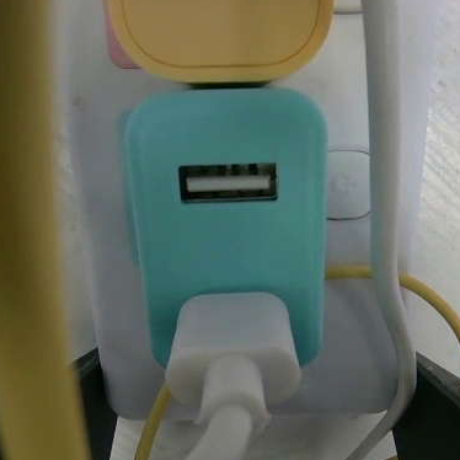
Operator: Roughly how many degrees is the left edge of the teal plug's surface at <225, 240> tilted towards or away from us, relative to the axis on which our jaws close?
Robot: 2 degrees towards us.
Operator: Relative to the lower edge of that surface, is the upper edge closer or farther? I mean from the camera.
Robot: Closer.
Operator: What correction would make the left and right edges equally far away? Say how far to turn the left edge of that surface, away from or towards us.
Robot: Turn it 2 degrees towards us.
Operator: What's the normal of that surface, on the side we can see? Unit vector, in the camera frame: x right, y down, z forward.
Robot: x=-0.02, y=0.20, z=-0.98
